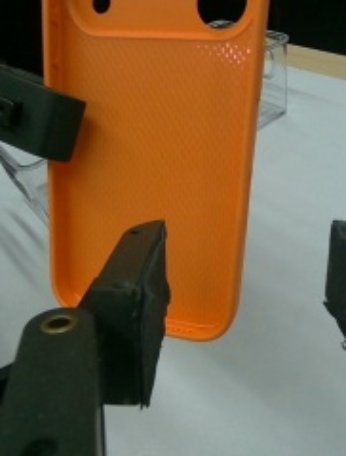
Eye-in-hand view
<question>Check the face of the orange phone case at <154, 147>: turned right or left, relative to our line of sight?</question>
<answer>Left</answer>
